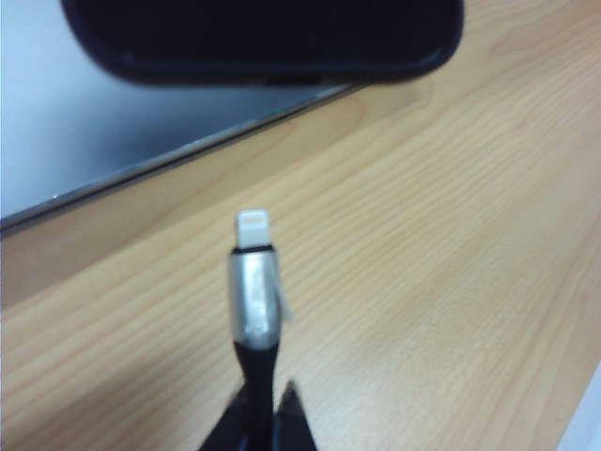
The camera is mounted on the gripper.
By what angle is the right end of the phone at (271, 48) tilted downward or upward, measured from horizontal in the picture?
1 degree up
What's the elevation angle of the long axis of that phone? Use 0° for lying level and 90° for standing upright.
12 degrees
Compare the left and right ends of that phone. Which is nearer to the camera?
left
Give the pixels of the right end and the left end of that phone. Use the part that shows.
(460, 45) and (71, 50)
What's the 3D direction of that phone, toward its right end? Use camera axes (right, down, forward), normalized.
x=0.94, y=-0.14, z=0.30
